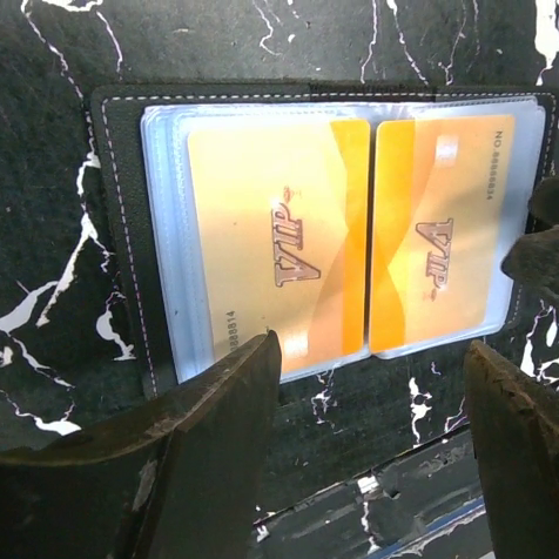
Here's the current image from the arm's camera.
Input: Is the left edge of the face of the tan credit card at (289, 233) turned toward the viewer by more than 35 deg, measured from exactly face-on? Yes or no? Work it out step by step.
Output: Normal (right, down, forward): [0.30, 0.41, -0.86]
Result: No.
